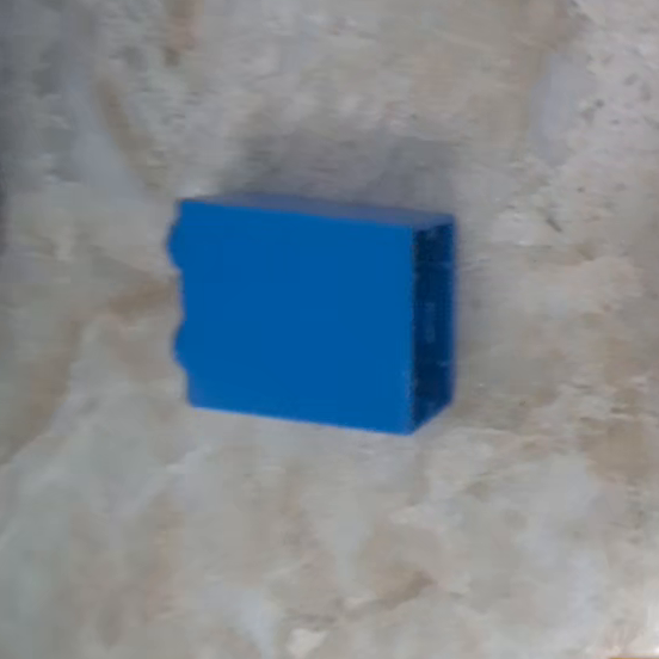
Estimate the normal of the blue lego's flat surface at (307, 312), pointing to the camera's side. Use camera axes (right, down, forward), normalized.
x=-0.53, y=0.22, z=-0.82
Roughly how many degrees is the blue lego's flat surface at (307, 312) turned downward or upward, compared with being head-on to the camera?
14 degrees downward.
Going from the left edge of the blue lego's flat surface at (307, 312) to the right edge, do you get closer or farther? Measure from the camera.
Closer.
